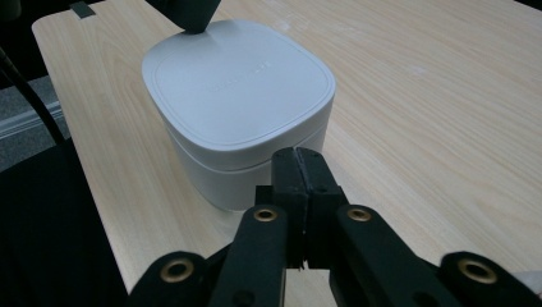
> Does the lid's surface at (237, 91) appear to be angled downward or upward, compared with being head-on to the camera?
upward
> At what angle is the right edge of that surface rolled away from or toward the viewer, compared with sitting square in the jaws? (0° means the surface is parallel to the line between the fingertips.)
0°
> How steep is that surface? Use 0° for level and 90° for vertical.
1°
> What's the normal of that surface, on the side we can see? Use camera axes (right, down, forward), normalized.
(0.02, -0.59, -0.81)
